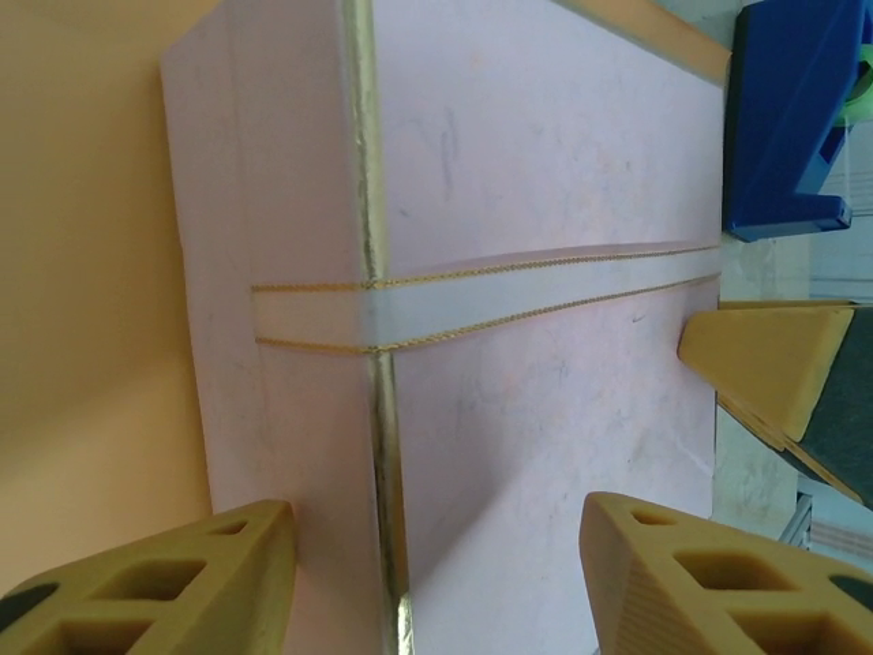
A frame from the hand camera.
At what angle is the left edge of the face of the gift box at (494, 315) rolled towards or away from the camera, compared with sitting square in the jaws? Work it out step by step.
Normal (right, down, forward): (0.72, 0.07, -0.69)
Line between the fingertips: (1.00, 0.01, 0.00)
Result: towards by 46°

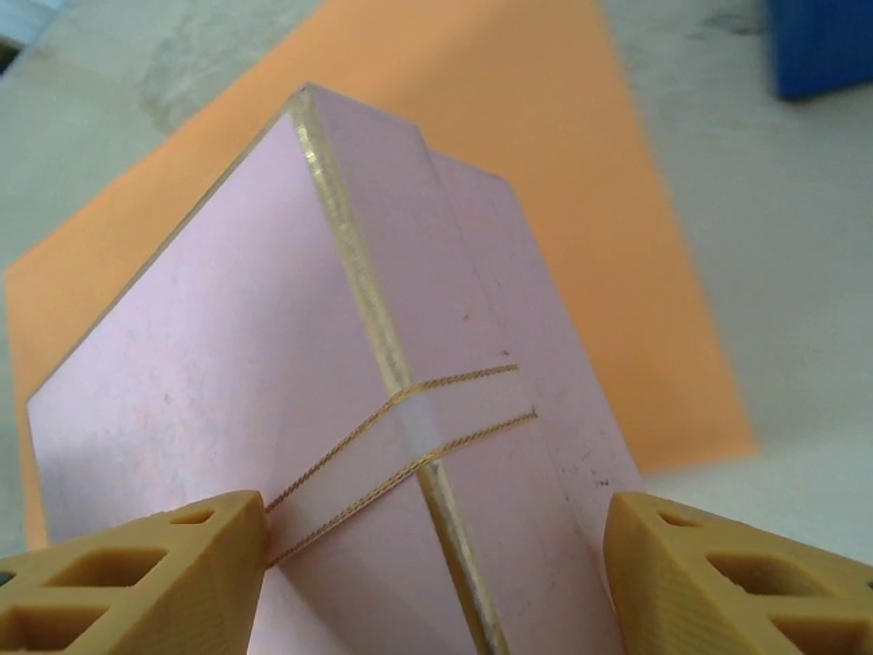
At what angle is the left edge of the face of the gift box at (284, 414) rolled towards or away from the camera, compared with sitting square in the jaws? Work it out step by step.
Normal (right, down, forward): (-0.57, 0.04, -0.82)
Line between the fingertips: (1.00, 0.00, -0.01)
Result: away by 34°

